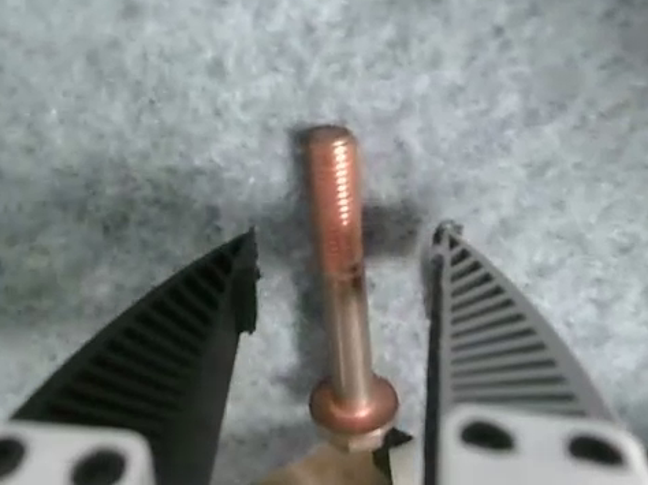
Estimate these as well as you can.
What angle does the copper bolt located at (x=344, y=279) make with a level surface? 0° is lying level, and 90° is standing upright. 2°.
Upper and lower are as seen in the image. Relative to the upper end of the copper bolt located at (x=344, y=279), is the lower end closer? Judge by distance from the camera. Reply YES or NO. NO
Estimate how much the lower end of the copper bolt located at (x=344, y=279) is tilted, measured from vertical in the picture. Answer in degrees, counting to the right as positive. 6
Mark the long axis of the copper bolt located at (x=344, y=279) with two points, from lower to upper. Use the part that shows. (x=361, y=450) and (x=329, y=125)
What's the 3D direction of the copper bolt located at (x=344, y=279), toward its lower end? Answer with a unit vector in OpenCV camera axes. (0.09, 0.85, 0.52)
